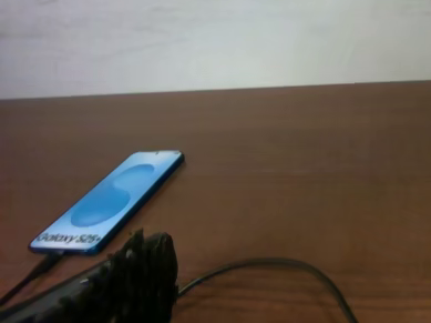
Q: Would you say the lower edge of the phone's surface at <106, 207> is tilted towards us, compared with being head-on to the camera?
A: yes
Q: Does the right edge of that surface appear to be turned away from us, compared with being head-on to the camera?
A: no
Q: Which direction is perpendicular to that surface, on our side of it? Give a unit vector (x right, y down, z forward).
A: (-0.28, -0.81, -0.51)
